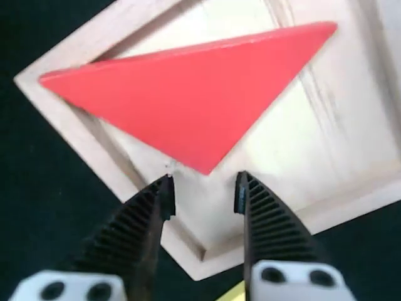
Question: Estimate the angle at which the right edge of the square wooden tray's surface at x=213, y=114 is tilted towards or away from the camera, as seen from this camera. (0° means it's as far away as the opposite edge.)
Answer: 4° away from the camera

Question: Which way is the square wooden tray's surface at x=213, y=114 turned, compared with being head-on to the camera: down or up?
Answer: Down

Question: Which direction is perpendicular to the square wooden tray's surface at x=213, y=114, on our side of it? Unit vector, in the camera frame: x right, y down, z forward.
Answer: (0.03, 0.50, -0.86)

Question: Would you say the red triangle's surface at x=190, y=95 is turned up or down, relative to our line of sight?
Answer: Down

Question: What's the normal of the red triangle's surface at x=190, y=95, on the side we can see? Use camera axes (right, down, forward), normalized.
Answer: (0.02, 0.50, -0.87)

